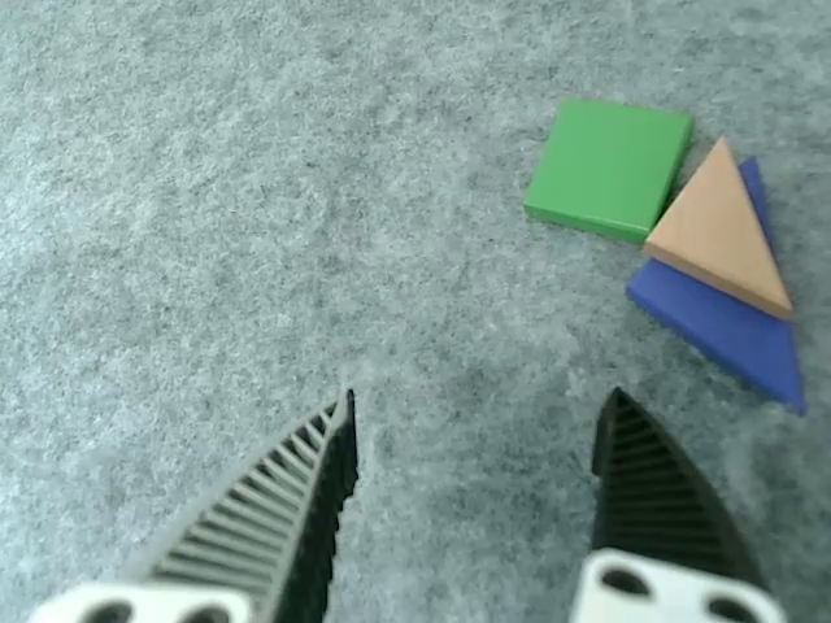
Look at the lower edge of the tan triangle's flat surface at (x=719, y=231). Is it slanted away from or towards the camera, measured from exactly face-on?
towards
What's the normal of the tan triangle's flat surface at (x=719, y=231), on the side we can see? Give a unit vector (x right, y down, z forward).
(-0.28, -0.33, -0.90)
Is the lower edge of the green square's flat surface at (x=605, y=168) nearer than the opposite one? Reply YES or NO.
YES
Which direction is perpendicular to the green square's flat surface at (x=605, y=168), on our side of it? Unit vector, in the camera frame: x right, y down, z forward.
(-0.28, -0.30, -0.91)
